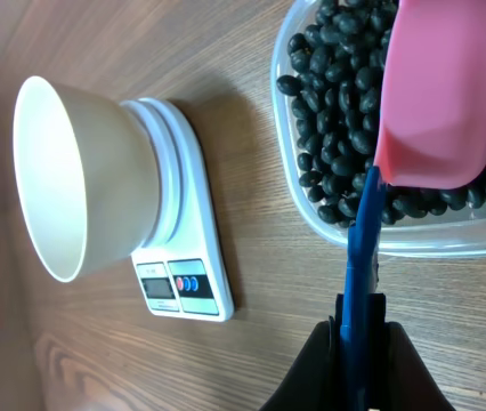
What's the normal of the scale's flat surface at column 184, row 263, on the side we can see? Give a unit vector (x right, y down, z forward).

[-0.77, 0.22, -0.60]

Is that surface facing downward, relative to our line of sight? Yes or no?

yes

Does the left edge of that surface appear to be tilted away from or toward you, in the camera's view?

away from me

